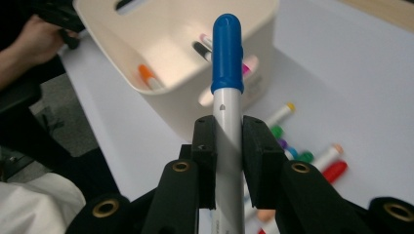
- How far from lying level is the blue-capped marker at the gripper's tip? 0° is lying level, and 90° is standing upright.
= 10°
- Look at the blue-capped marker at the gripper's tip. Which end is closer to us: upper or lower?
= lower
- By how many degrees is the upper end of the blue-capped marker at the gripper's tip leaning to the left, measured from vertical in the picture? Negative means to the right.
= 1
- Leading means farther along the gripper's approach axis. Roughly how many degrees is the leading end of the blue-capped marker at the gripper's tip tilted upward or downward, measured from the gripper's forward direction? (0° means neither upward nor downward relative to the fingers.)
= up by 54°
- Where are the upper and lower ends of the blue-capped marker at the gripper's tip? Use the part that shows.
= (227, 14) and (229, 233)
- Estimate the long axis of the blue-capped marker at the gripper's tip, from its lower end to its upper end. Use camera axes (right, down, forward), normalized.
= (0.02, -0.95, 0.30)
